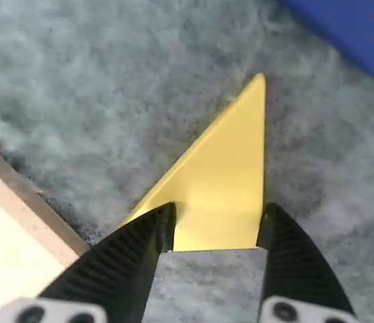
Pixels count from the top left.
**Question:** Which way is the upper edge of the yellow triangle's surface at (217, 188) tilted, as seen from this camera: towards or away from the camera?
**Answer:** Towards.

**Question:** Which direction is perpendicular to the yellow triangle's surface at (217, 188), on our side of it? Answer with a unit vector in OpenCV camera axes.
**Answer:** x=-0.05, y=0.41, z=-0.91

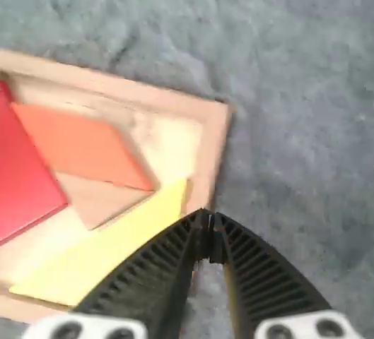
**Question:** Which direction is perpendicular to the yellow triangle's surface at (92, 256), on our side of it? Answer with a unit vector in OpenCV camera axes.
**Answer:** x=-0.17, y=-0.05, z=-0.98

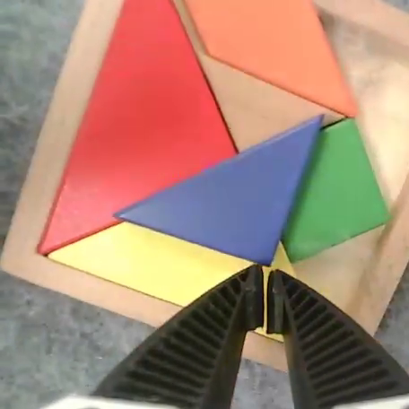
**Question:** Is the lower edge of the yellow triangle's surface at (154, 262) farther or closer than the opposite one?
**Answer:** Farther.

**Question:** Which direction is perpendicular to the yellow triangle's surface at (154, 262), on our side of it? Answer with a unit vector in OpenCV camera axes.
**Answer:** x=-0.14, y=0.09, z=-0.99

